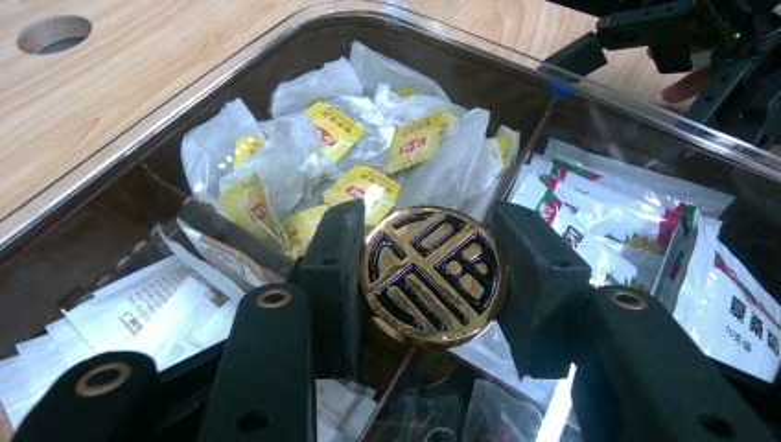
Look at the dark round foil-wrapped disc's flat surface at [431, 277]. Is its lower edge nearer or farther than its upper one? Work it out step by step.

Normal (right, down, forward): (-0.02, -0.58, -0.82)
Result: Nearer.

